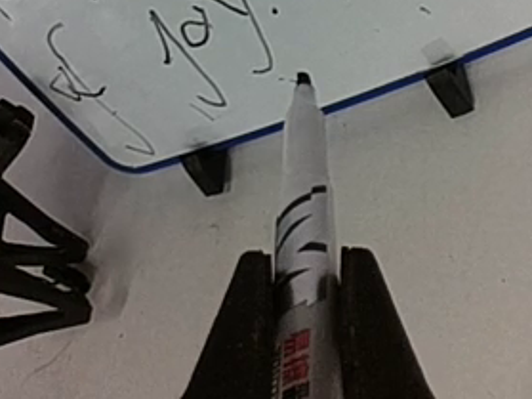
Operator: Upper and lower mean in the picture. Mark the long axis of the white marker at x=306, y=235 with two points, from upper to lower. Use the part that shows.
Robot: x=306, y=73 and x=306, y=398
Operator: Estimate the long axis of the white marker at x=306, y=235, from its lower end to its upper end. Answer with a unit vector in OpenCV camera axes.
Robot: [0.05, -0.65, 0.76]
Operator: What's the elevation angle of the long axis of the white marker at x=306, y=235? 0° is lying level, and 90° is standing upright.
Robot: 25°
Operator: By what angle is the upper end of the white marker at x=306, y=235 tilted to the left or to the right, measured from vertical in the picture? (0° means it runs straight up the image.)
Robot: 0°
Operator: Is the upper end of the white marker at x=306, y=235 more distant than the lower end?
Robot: yes
